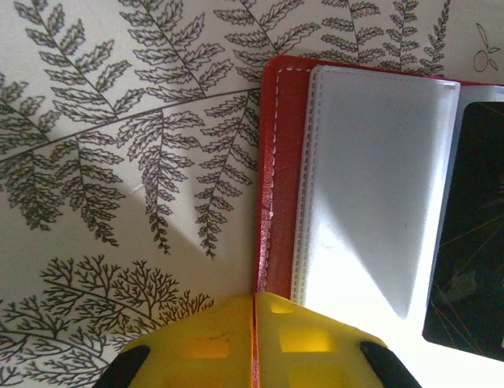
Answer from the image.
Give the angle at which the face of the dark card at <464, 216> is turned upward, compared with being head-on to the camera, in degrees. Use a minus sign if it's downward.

-13

